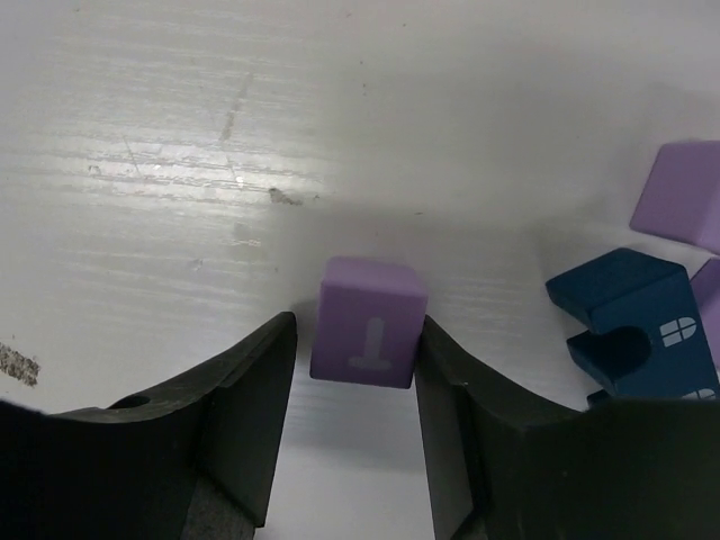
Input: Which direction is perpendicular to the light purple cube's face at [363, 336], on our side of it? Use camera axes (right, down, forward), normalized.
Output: (0.03, 0.29, -0.96)
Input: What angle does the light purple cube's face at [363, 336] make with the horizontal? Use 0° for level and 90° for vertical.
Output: 3°.
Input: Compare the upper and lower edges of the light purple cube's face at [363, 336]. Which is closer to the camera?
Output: Upper.
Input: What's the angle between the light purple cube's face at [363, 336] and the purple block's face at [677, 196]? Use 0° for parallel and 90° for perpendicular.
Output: 90°.
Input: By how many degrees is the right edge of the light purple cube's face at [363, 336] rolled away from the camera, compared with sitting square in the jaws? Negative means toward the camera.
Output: 3
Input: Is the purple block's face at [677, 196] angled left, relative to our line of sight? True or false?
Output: True.
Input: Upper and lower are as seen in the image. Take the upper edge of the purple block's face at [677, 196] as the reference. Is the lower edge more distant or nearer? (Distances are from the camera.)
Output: Nearer.
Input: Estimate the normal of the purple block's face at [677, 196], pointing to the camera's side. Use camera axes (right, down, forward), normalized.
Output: (-0.96, -0.25, -0.10)
